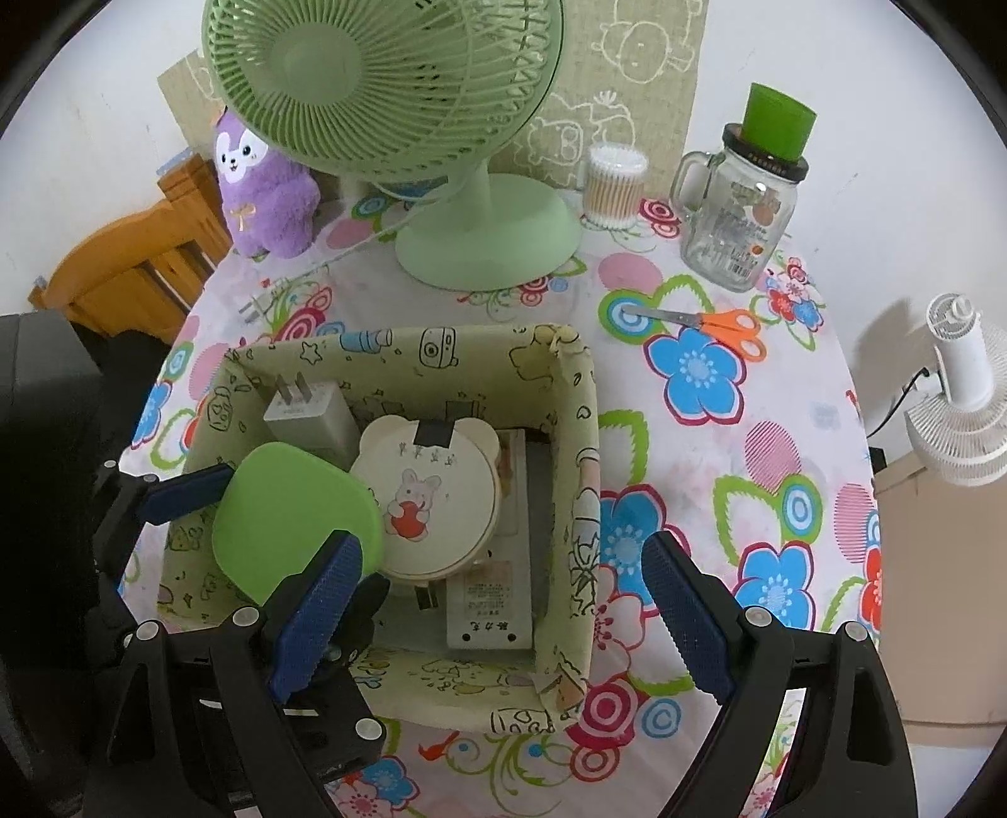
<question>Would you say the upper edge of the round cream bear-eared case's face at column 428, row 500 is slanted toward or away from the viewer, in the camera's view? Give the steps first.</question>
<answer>Normal (right, down, forward): x=-0.12, y=-0.45, z=-0.88
Result: away from the viewer</answer>
